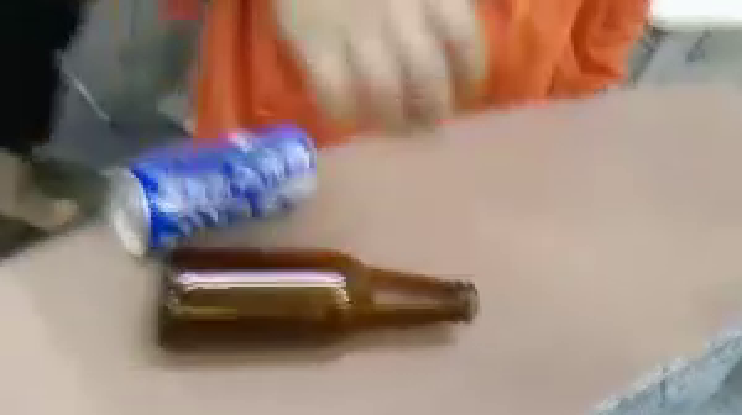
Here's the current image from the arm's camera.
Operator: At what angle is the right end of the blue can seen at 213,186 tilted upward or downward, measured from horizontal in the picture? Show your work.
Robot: Ends: right 316,166; left 110,212
Result: Up by 13 degrees
